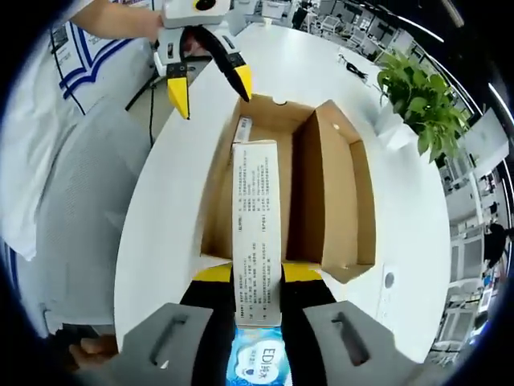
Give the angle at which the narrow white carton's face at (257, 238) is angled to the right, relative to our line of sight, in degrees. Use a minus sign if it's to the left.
-2

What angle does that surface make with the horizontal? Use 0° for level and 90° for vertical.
12°

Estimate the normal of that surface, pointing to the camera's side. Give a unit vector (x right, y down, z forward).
(-0.03, -0.22, -0.97)

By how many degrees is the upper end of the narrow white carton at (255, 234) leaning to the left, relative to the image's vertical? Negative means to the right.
1

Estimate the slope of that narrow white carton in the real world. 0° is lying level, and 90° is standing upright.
8°

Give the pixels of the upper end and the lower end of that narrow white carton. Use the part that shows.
(255, 141) and (257, 327)

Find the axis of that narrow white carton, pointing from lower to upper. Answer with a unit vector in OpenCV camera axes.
(-0.01, -0.97, 0.23)

